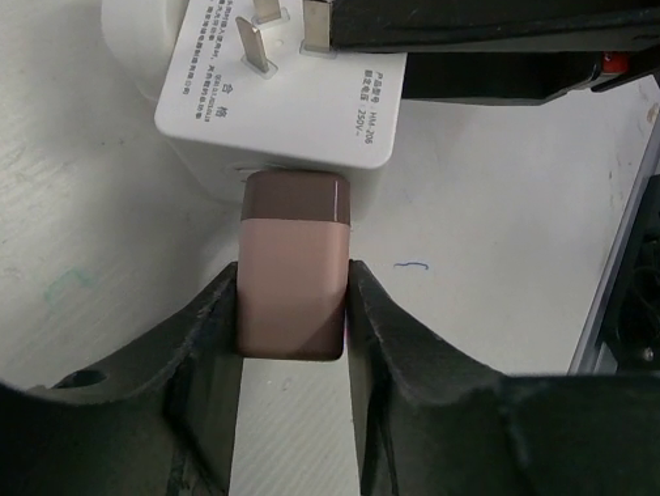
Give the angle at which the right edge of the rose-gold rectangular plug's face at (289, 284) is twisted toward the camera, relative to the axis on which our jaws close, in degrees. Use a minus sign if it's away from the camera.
1

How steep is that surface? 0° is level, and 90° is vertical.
39 deg.

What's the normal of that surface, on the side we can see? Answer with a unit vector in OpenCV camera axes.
(0.00, -0.03, -1.00)

